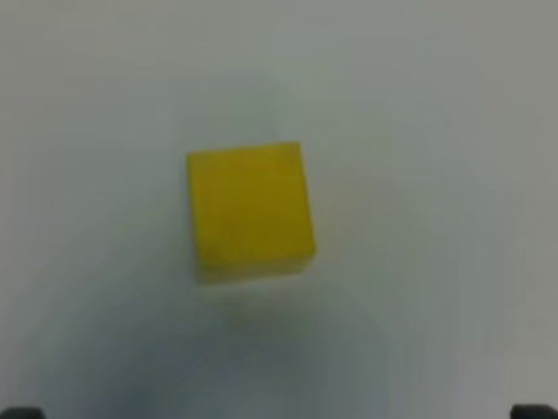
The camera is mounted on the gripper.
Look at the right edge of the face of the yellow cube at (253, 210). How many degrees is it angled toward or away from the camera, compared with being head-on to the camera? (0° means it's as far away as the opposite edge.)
1° away
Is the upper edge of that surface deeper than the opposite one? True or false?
True
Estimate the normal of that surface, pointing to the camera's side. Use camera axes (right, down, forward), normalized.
(0.05, -0.29, -0.95)
